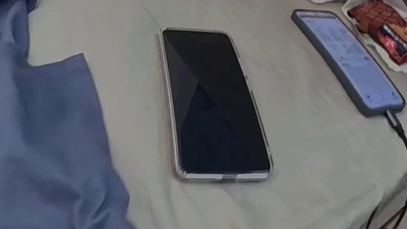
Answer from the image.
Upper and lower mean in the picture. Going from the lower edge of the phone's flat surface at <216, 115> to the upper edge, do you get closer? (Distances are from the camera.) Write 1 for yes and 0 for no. 0
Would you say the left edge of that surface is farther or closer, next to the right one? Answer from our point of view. Closer
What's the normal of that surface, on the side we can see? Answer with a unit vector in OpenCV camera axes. x=0.24, y=-0.63, z=-0.74
